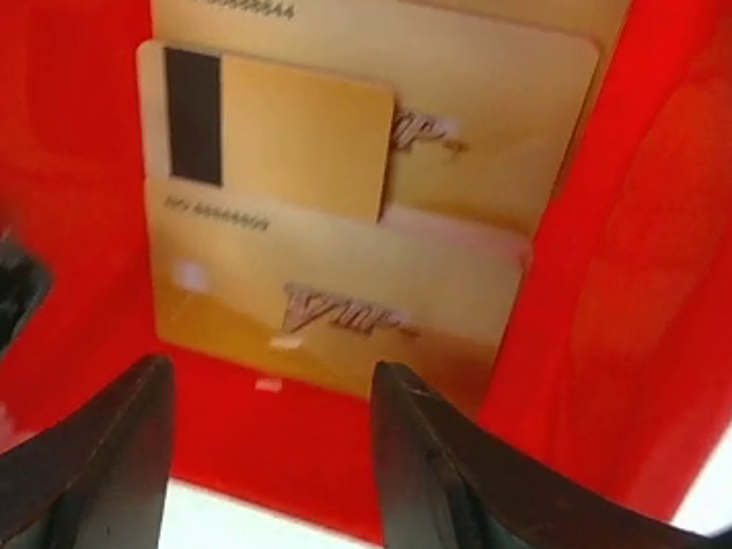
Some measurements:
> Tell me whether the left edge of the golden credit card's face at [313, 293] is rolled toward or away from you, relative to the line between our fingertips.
Away
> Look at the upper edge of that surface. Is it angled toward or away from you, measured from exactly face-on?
Toward
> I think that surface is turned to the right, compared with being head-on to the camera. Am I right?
No
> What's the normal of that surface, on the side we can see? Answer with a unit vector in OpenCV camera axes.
x=-0.16, y=0.52, z=-0.84
